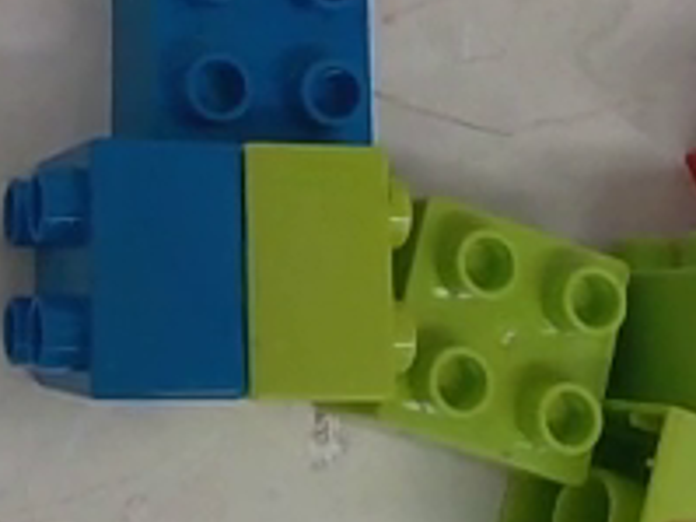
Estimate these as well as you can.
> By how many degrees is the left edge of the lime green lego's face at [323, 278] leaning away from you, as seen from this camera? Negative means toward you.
-25
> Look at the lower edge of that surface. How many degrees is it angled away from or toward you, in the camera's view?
3° toward
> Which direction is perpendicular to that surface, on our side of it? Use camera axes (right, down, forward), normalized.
[0.43, -0.05, -0.90]
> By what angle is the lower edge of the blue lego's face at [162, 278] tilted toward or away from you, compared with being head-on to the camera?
1° toward
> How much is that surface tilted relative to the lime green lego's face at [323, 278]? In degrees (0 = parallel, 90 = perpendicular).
1°
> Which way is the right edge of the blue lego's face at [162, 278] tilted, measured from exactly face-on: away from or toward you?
away
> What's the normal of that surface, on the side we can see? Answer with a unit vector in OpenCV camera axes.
[0.43, -0.04, -0.90]
